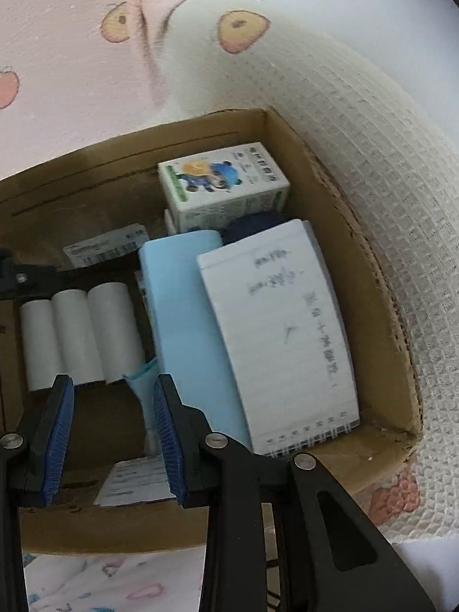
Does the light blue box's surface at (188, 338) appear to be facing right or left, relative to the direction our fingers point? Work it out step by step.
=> Normal (right, down, forward): [-0.04, -0.16, -0.99]
Fingers: [-0.37, -0.26, 0.89]
Result: left
